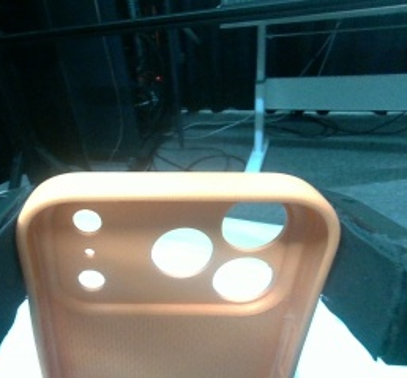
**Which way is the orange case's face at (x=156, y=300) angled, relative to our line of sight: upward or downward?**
down

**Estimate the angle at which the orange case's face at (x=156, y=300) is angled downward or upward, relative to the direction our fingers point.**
down by 3 degrees

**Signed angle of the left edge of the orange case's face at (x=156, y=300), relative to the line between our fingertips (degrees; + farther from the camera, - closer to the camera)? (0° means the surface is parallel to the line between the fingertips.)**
1

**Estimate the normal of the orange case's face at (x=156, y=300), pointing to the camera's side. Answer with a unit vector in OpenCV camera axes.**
[0.17, 0.36, -0.92]

